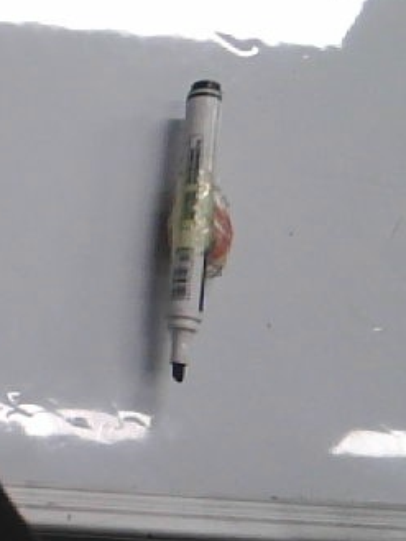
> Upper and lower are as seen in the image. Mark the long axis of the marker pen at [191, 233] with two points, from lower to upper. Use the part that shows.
[180, 381] and [204, 81]
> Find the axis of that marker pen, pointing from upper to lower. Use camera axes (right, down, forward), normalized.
(-0.07, 0.96, -0.26)
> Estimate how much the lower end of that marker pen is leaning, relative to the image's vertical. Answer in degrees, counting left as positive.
5
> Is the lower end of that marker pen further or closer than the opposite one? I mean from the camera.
Closer
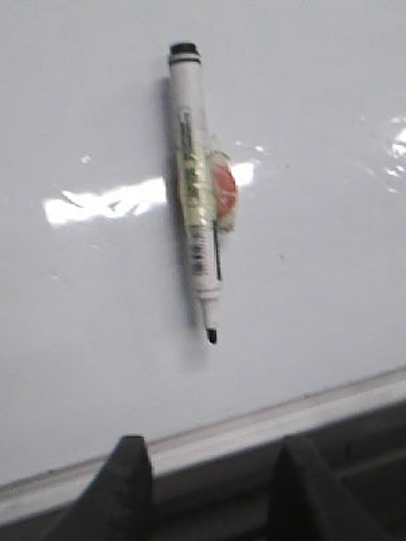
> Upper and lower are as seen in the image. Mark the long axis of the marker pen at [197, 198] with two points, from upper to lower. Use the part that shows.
[180, 43] and [213, 343]
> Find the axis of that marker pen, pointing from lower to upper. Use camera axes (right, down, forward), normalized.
(-0.11, -0.99, -0.10)
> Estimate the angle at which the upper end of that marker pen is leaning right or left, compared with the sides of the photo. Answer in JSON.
{"direction": "left", "degrees": 6}
